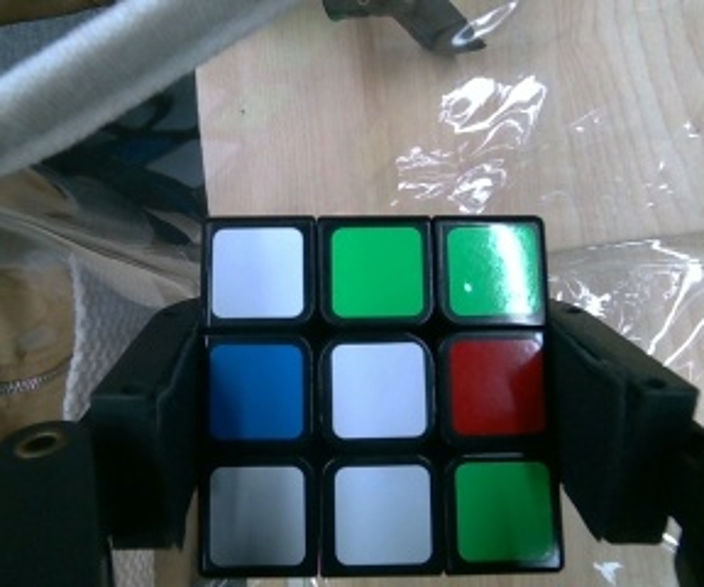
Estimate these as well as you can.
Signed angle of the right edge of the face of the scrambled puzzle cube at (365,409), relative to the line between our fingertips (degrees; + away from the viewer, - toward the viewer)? 0
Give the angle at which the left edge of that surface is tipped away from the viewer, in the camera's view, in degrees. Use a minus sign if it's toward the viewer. -5
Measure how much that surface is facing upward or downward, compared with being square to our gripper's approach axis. 27 degrees upward
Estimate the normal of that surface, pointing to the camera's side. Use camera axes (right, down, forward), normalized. (0.06, -0.15, -0.99)
